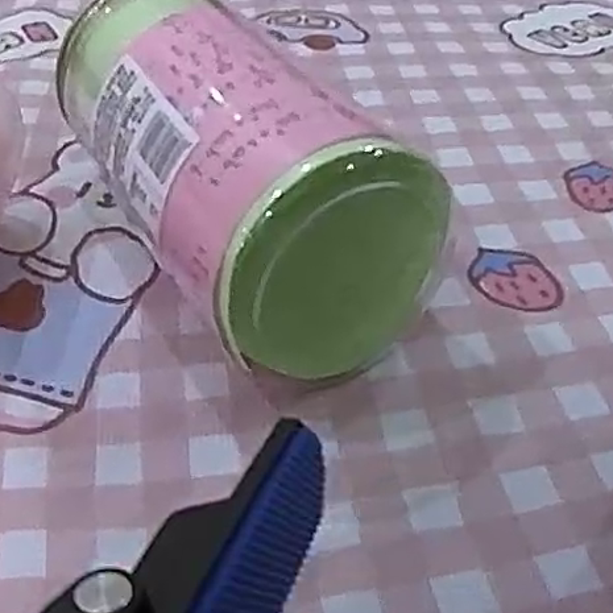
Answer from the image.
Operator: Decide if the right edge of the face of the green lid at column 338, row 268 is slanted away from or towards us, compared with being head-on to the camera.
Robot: Away
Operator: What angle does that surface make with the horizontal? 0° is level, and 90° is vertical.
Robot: 86°
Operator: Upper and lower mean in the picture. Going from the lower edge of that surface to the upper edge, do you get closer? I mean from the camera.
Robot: Yep
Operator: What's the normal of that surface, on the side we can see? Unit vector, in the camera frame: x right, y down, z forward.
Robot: [0.53, 0.51, -0.68]
